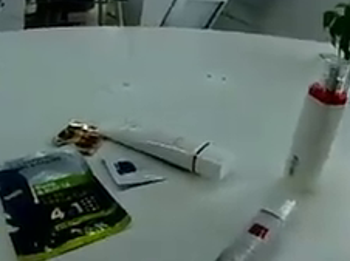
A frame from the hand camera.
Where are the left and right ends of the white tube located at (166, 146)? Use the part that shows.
(101, 125) and (231, 167)
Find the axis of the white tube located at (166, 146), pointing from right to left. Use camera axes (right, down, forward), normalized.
[-0.84, -0.25, 0.49]
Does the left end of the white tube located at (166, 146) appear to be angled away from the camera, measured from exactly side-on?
Yes.
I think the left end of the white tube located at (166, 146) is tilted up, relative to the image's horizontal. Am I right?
Yes.
